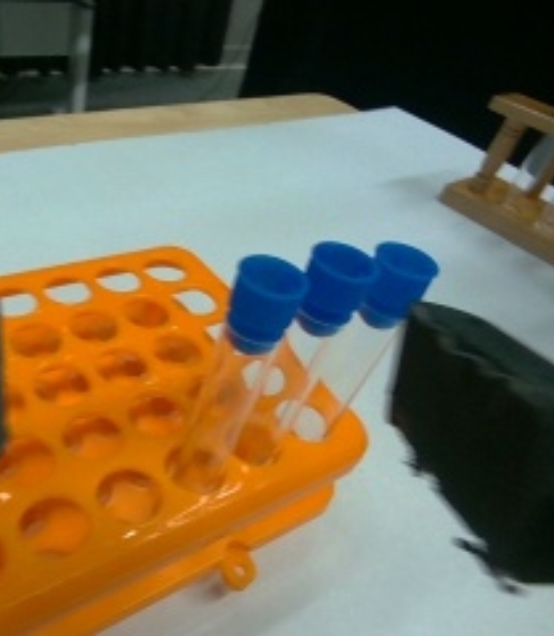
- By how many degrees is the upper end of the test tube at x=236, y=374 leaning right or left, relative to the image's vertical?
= right by 22 degrees
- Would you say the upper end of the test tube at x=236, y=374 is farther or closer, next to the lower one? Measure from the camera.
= closer
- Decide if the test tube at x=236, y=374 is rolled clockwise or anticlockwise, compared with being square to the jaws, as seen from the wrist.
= clockwise
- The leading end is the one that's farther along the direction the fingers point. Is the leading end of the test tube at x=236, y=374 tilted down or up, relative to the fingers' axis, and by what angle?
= down by 67 degrees
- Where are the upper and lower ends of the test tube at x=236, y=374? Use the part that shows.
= x=281, y=260 and x=190, y=489
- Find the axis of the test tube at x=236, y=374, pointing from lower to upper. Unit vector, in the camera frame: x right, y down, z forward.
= (0.31, -0.75, -0.59)
